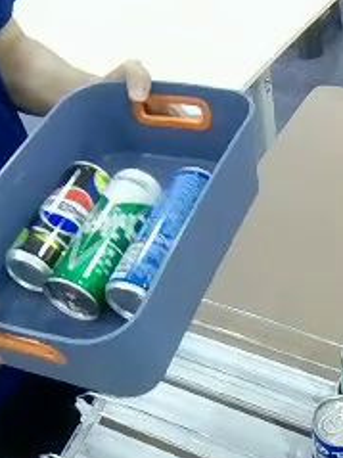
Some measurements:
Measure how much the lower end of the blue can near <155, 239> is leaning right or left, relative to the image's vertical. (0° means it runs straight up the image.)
29 degrees left
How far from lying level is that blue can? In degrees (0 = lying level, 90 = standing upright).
0 degrees
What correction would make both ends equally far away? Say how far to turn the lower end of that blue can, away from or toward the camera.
Turn it 34 degrees away from the camera
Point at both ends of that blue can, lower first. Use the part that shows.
<115, 312> and <197, 166>
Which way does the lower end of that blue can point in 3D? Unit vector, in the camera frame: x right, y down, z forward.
(-0.40, 0.72, -0.57)
